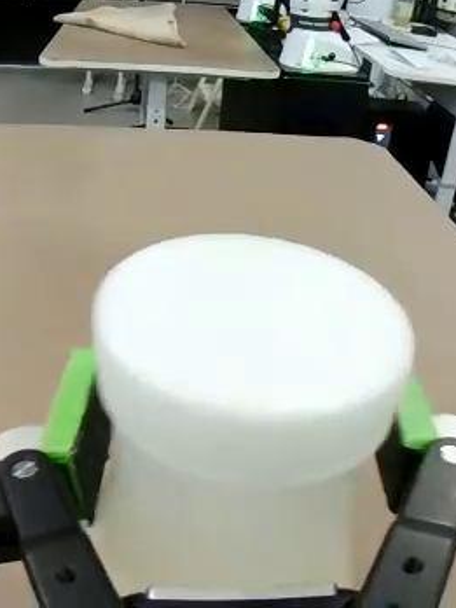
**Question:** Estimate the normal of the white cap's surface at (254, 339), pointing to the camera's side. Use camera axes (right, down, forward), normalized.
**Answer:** x=0.05, y=-0.80, z=-0.60

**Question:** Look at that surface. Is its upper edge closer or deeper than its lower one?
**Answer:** Deeper

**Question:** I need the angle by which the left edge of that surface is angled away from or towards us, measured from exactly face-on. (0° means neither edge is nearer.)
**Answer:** 6 deg towards us

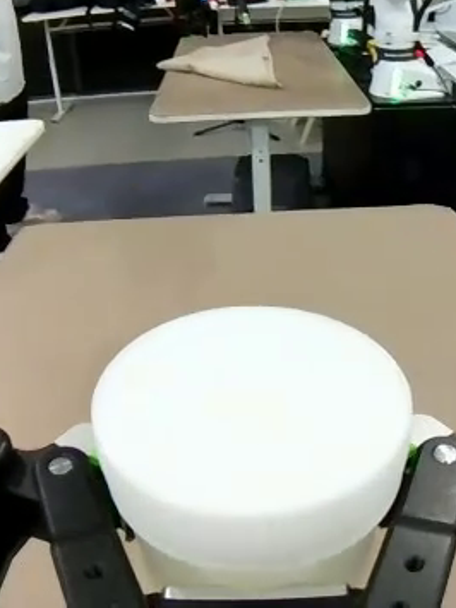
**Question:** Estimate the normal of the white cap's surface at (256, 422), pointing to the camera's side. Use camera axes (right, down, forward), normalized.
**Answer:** x=-0.07, y=-0.80, z=-0.59

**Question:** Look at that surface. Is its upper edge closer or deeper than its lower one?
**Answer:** Deeper

